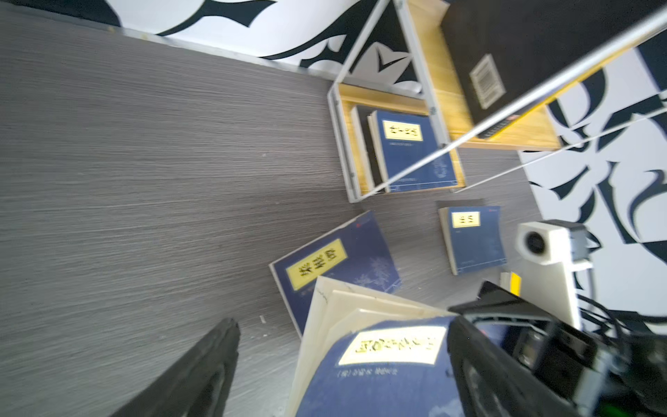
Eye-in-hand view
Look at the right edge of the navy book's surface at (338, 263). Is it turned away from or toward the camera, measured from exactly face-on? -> away from the camera
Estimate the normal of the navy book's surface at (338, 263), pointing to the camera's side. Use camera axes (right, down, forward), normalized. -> (0.46, -0.19, -0.87)
